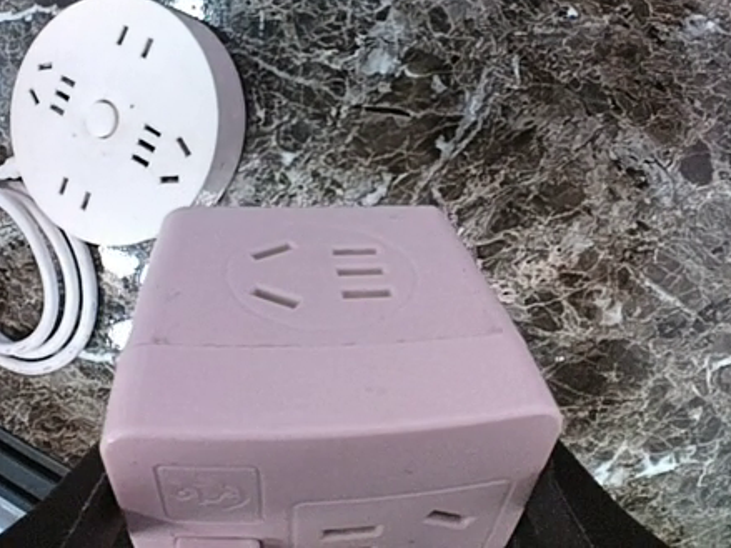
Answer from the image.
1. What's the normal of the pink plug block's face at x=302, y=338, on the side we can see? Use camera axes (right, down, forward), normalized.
x=0.08, y=-0.80, z=-0.59
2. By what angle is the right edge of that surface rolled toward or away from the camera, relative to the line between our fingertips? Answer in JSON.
{"direction": "away", "degrees": 3}
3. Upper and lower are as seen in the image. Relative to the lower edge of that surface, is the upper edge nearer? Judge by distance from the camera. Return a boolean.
False
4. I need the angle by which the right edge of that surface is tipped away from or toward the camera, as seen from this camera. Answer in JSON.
{"direction": "away", "degrees": 2}
